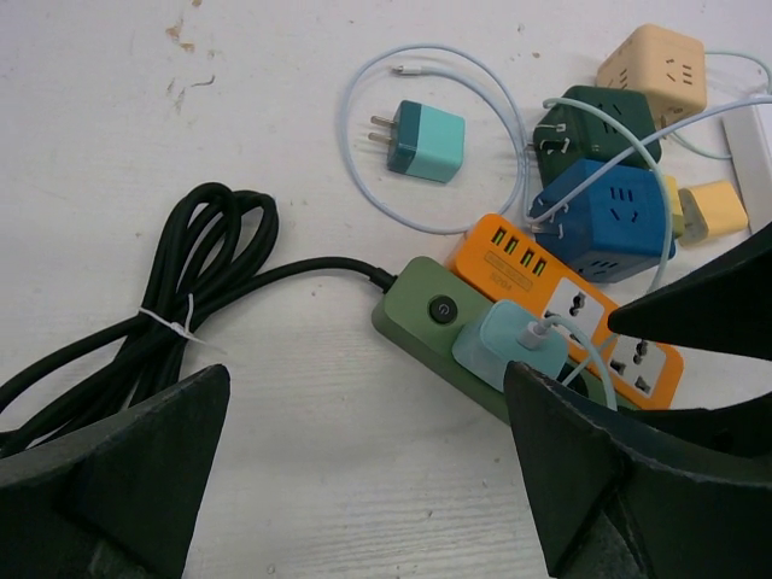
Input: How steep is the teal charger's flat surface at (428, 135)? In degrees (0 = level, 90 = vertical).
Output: 3 degrees
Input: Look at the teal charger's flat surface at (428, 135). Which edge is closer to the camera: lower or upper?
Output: lower
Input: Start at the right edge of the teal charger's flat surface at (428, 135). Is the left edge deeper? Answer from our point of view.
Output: no
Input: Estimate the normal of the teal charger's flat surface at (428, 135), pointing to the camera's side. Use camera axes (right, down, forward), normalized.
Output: [0.28, -0.27, -0.92]
